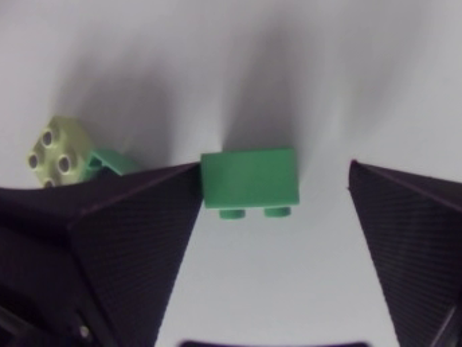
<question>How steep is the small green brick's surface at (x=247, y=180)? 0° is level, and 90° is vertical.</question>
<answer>1 deg</answer>
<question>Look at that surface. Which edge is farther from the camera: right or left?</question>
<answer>the left edge</answer>
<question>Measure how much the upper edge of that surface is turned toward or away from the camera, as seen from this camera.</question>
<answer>6 deg toward the camera</answer>
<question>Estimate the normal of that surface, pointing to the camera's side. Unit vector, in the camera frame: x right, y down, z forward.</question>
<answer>x=-0.20, y=0.08, z=-0.98</answer>
